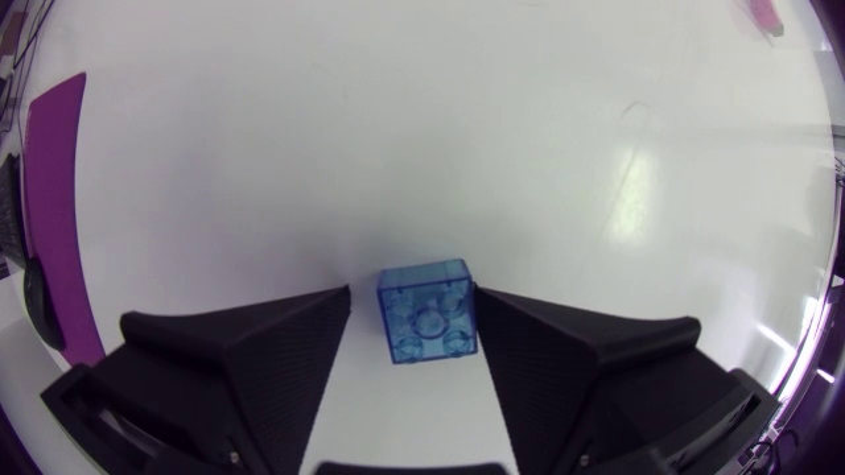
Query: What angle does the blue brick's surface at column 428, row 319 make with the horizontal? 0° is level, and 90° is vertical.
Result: 6°.
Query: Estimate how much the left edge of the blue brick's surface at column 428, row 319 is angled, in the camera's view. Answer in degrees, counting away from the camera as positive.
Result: -5
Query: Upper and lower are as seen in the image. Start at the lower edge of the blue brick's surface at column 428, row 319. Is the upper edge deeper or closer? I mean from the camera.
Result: Closer.
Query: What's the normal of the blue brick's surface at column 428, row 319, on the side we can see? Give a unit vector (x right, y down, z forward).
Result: (0.07, 0.13, -0.99)
